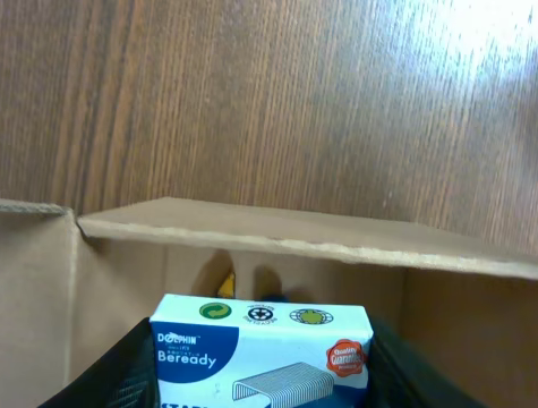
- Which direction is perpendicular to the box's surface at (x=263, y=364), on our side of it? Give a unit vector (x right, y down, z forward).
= (0.01, 0.19, -0.98)
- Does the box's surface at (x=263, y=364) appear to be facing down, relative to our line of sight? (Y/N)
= Y
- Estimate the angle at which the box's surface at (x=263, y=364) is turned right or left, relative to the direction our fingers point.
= 0°
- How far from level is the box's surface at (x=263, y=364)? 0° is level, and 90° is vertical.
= 7°
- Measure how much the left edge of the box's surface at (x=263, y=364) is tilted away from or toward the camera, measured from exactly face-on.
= 0°
